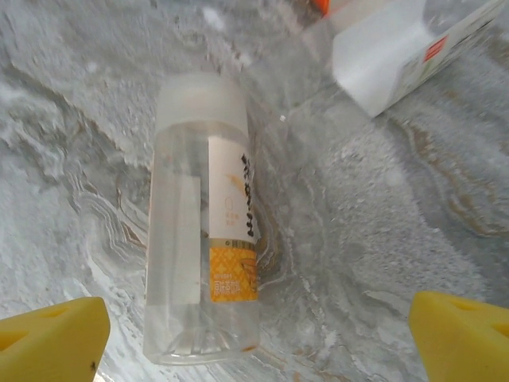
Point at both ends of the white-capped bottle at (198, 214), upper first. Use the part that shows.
(200, 73) and (196, 363)
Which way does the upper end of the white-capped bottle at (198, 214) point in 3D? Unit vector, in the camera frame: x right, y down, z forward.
(-0.05, -0.93, 0.37)
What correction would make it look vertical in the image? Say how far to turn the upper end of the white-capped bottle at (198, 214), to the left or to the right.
turn it 1 deg to the left
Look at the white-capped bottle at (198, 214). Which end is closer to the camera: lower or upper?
the lower end
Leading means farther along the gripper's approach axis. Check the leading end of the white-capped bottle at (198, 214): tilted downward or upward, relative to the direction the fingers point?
upward
